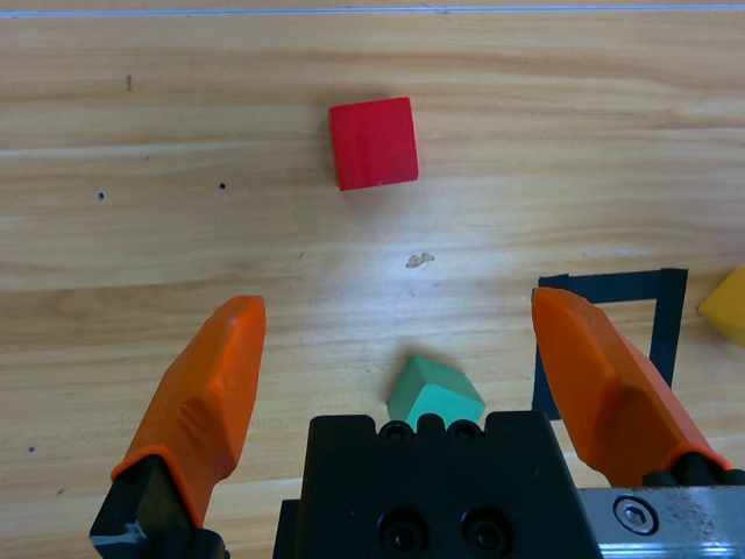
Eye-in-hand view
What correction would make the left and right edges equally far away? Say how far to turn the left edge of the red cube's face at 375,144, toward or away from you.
turn it away from me by 5 deg
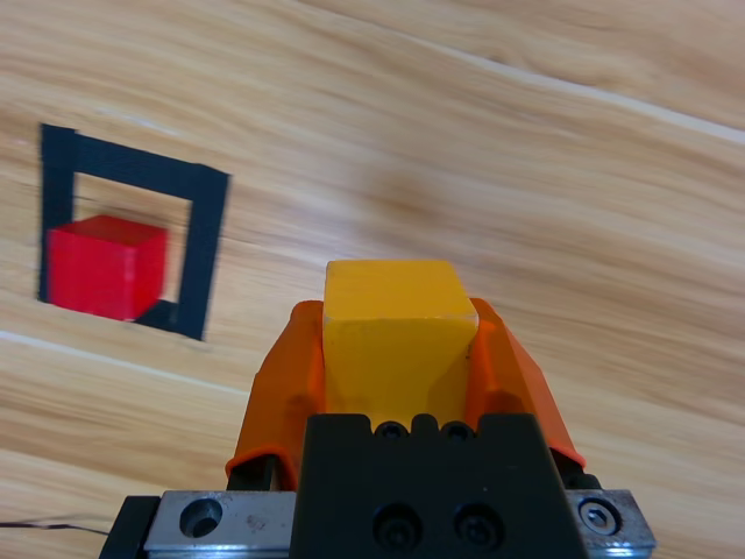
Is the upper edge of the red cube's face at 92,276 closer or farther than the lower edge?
closer
